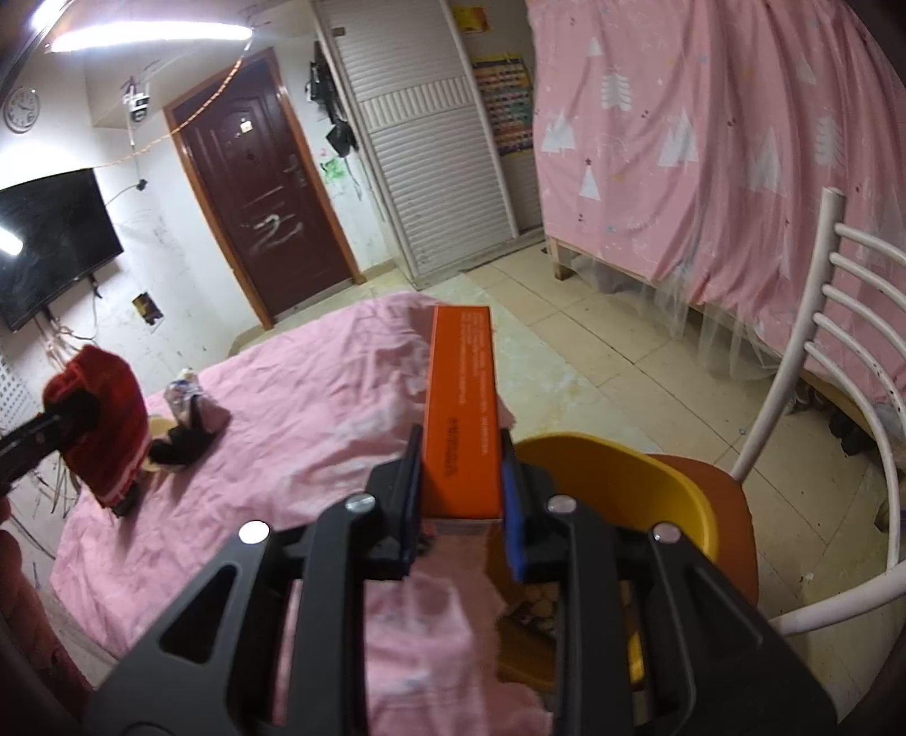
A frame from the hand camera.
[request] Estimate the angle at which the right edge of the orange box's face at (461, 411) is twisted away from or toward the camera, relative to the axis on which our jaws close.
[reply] away by 1 degree
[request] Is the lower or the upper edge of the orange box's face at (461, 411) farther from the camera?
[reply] upper
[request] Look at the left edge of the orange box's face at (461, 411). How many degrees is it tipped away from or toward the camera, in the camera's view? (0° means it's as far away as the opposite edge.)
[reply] toward by 1 degree
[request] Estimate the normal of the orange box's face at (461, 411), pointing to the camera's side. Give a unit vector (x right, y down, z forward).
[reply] [0.00, -0.64, -0.77]
